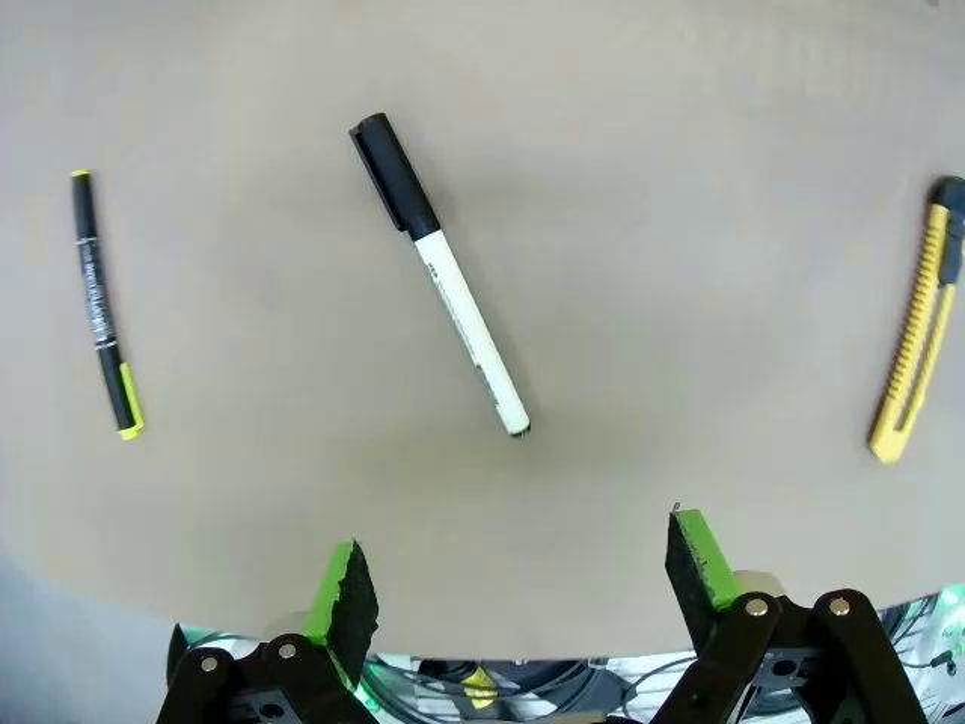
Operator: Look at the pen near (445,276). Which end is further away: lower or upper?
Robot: The lower end
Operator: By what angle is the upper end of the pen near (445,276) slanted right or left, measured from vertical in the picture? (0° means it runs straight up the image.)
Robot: Left by 27°
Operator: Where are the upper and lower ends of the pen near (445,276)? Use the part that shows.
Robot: (364,119) and (524,433)
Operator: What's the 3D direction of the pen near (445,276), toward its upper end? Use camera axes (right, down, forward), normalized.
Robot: x=-0.44, y=-0.85, z=-0.29
